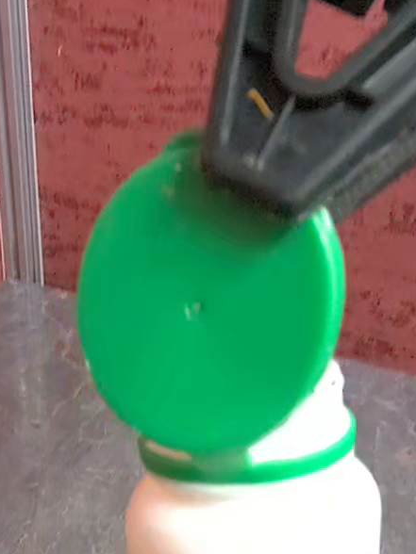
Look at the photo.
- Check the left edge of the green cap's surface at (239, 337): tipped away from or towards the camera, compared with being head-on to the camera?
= Away.
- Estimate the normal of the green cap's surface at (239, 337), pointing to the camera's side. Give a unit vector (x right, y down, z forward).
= (-0.23, -0.07, -0.97)
